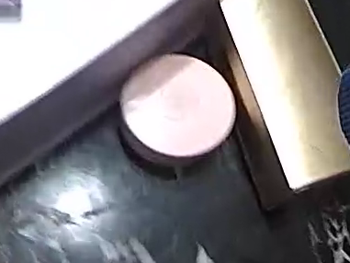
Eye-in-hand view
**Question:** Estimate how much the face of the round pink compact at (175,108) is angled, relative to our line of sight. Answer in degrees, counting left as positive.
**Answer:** -11

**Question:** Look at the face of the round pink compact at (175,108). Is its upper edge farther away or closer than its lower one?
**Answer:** farther away

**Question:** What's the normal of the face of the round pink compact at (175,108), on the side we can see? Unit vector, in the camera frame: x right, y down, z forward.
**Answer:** (0.17, -0.35, -0.92)

